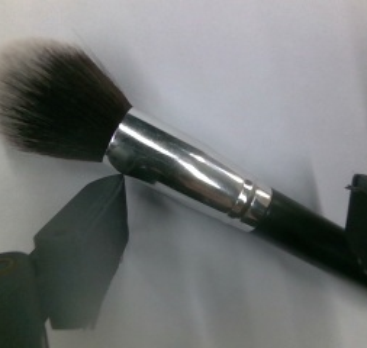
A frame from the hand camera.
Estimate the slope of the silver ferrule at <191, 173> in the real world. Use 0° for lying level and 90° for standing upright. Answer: 3 degrees
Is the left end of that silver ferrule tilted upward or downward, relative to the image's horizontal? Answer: upward
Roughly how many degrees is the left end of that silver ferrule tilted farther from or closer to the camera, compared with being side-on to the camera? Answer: closer to the camera by 9 degrees
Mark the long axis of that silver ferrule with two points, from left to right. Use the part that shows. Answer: <116, 130> and <263, 215>
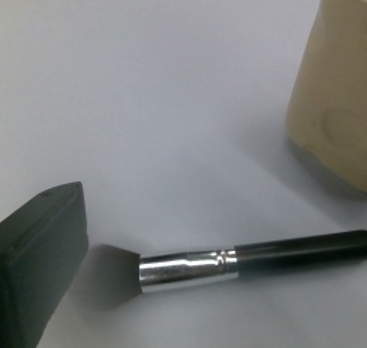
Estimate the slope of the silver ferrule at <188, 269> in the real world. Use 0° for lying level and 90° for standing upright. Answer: 3 degrees
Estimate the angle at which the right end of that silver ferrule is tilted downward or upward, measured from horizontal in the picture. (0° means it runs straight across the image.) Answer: upward by 9 degrees
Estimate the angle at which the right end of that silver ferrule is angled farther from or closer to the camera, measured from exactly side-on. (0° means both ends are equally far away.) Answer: farther from the camera by 1 degree
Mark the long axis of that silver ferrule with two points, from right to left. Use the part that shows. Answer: <237, 262> and <139, 277>
